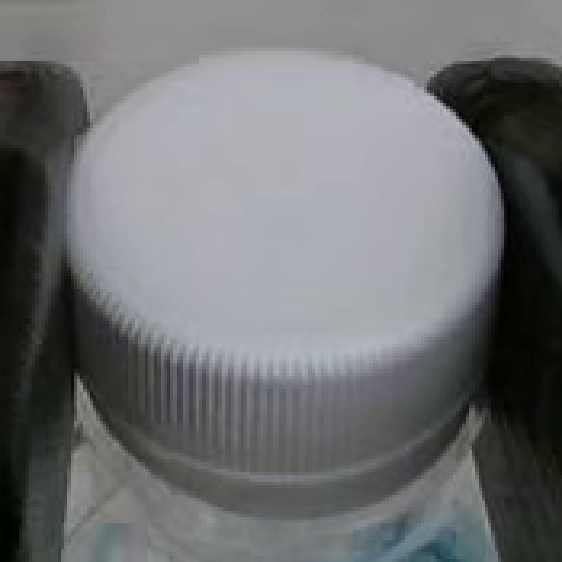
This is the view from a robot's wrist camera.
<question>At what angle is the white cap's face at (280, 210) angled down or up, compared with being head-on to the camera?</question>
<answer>43 degrees up</answer>
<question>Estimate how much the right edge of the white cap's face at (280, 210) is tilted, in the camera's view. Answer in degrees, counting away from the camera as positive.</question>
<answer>1</answer>
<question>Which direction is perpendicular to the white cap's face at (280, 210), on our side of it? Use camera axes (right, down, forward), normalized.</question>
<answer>[0.02, -0.64, -0.77]</answer>
